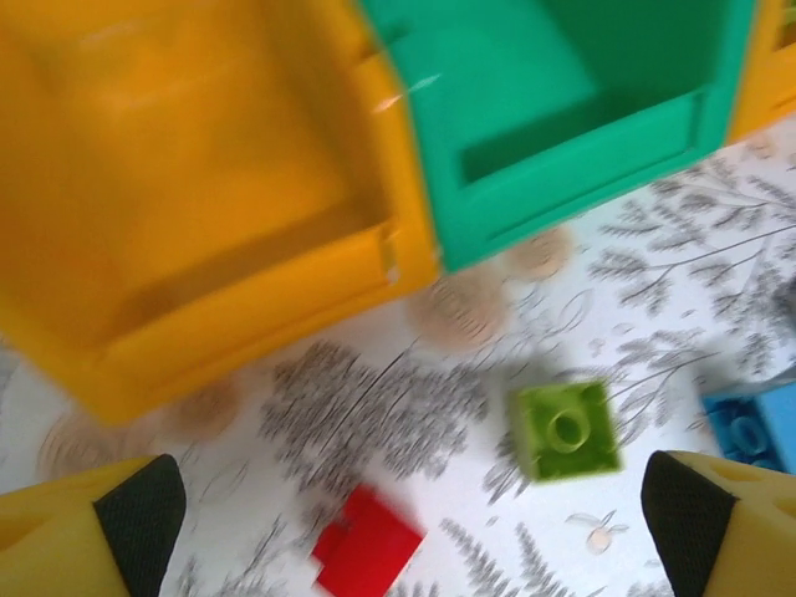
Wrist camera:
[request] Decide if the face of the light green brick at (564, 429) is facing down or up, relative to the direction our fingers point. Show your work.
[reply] Normal (right, down, forward): [0.03, -0.29, -0.96]
Fingers: [0.01, -0.43, 0.90]
Result: up
